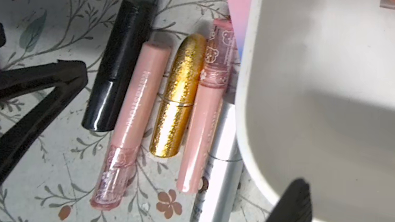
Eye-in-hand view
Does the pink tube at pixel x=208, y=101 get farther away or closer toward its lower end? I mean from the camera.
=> farther away
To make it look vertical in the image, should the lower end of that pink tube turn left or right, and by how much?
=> turn it 14 degrees right
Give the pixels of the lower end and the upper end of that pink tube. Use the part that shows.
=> x=186, y=193 and x=228, y=20
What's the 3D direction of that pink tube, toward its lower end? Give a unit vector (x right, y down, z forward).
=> [-0.17, 0.94, 0.29]
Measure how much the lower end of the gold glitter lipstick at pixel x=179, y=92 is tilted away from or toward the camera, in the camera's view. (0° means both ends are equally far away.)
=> 20 degrees away
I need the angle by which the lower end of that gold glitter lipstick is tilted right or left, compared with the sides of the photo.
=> 15 degrees left
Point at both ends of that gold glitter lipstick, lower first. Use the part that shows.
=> x=162, y=157 and x=195, y=33
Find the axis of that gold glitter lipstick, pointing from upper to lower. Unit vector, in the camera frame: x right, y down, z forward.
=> [-0.19, 0.91, 0.37]
